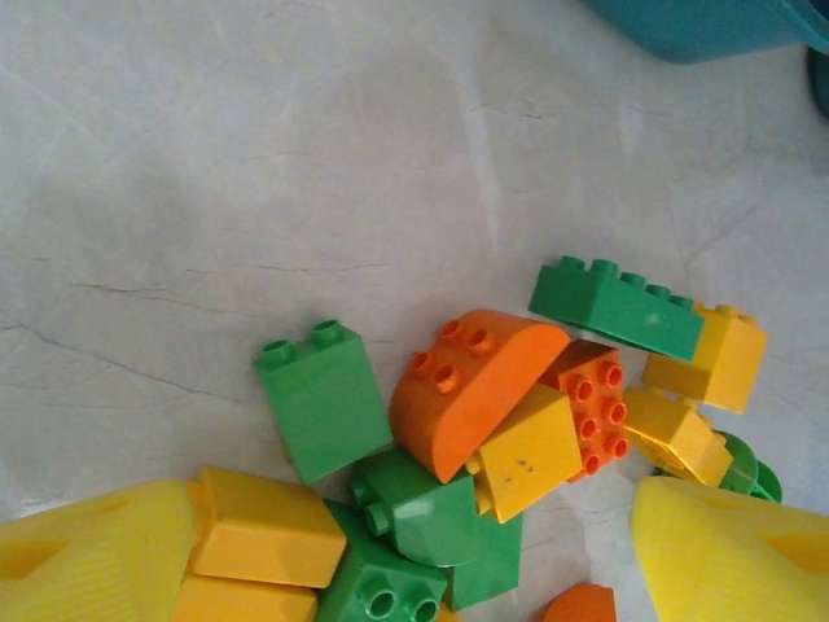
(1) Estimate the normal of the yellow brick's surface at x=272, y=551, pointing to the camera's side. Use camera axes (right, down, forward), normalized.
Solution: x=0.45, y=0.16, z=-0.88
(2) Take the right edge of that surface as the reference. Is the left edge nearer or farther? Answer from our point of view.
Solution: nearer
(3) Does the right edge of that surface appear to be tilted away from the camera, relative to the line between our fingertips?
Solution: yep
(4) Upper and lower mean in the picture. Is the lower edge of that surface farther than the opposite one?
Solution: yep
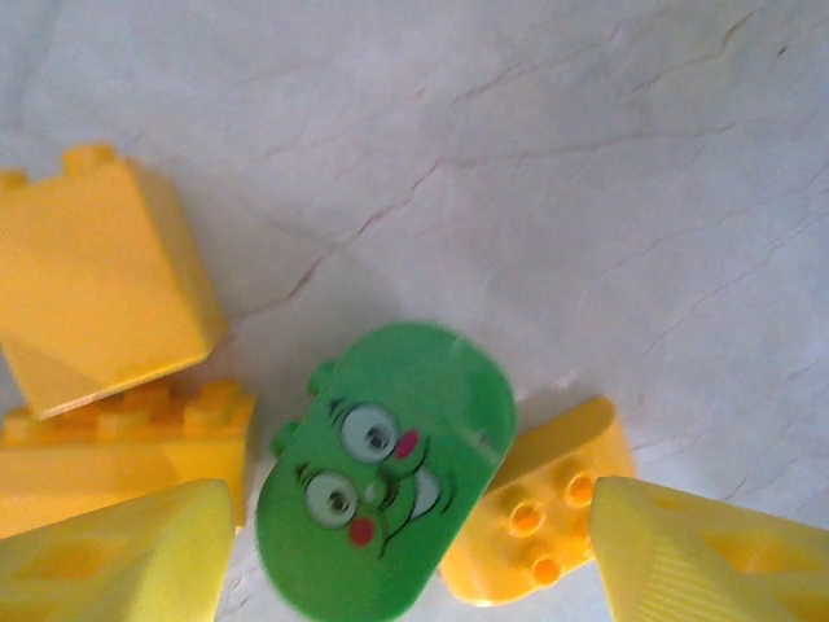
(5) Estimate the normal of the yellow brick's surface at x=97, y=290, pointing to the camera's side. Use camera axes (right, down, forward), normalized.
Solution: x=0.21, y=0.12, z=-0.97
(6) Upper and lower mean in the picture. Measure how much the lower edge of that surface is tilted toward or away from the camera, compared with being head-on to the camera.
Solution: 5° away from the camera
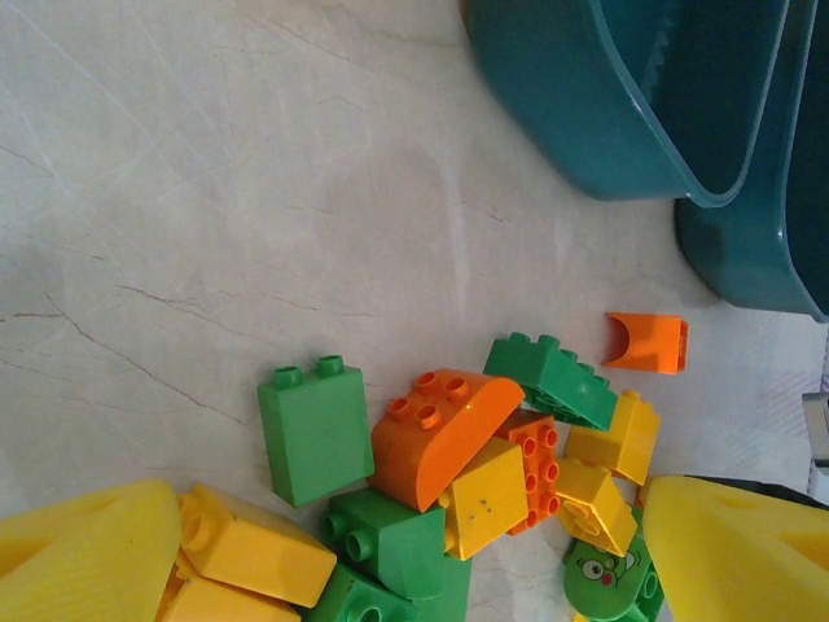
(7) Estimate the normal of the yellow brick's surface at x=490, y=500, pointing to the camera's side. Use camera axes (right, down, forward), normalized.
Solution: x=0.63, y=0.02, z=-0.78
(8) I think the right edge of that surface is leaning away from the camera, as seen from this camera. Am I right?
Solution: yep
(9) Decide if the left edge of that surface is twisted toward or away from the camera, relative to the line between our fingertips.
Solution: toward the camera
